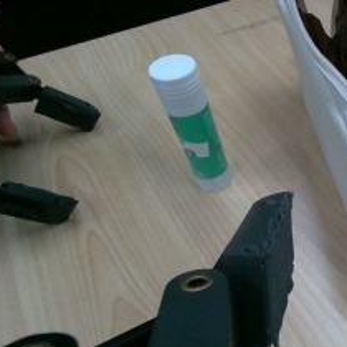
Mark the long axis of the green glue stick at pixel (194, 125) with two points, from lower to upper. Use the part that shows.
(219, 190) and (167, 54)
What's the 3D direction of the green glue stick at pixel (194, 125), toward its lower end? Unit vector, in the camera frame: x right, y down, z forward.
(0.31, 0.66, 0.68)
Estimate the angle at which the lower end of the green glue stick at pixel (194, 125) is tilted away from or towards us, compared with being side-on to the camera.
39 degrees away.
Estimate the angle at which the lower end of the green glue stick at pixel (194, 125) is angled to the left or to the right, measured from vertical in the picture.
21 degrees right.
